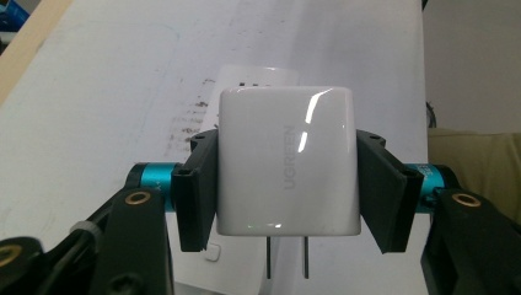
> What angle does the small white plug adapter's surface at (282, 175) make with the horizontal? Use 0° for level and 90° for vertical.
23 degrees
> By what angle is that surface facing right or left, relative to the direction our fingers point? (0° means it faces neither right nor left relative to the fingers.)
Left by 10 degrees
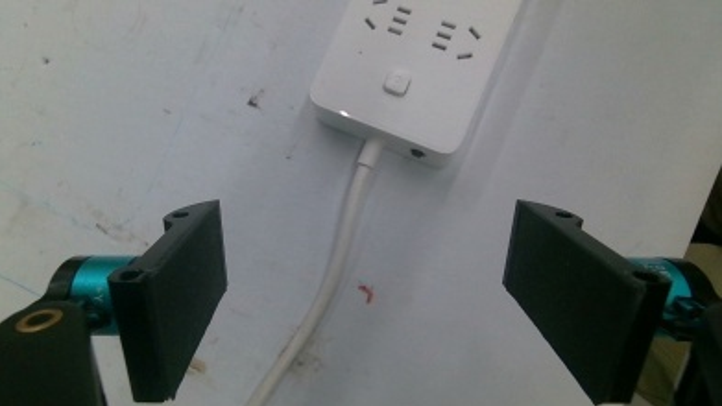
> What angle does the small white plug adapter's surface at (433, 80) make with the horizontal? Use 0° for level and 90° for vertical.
1 degree
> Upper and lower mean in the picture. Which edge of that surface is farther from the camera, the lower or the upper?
Upper
